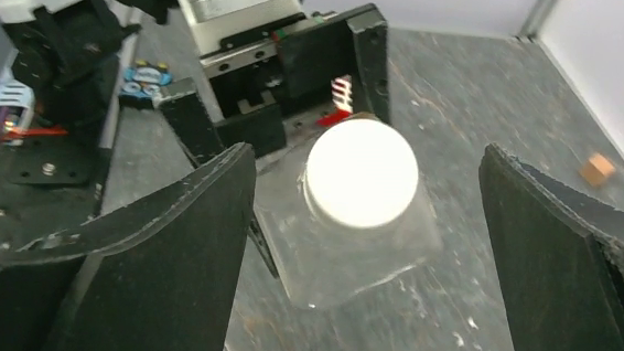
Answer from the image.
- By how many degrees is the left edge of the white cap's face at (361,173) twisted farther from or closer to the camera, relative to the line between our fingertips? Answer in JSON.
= {"direction": "closer", "degrees": 8}
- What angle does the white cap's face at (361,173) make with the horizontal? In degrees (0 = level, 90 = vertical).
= 24 degrees.
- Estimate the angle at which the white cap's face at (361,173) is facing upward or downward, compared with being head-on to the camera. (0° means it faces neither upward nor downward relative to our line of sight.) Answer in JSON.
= {"direction": "up", "degrees": 16}
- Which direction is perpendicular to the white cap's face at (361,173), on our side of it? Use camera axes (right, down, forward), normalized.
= x=0.01, y=-0.28, z=-0.96
